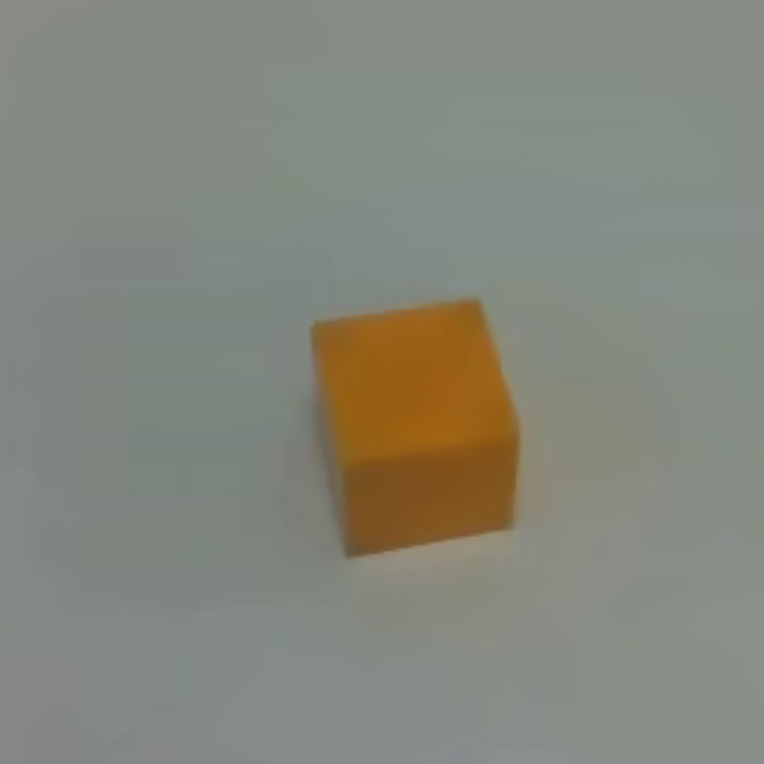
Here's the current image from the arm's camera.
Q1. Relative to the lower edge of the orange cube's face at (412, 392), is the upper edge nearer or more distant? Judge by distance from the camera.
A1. More distant

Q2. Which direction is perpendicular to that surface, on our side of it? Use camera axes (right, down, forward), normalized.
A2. [-0.04, -0.61, -0.79]

